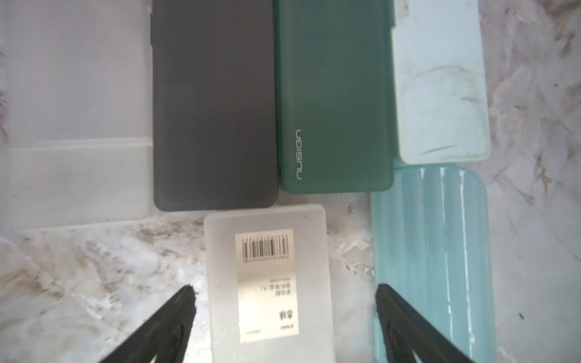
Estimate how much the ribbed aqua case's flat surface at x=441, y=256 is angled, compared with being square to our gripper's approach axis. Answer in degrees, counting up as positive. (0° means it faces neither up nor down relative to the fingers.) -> 27
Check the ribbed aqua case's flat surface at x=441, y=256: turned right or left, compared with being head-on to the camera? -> right
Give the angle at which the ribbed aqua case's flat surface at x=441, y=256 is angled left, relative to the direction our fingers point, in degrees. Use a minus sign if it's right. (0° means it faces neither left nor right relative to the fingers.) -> -4
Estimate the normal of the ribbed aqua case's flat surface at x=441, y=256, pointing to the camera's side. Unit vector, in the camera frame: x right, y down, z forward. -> (0.08, 0.00, -1.00)
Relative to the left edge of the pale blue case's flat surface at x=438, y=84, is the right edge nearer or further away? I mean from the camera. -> further away
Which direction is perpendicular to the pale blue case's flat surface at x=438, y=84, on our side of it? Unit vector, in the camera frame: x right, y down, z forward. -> (0.14, 0.00, -0.99)
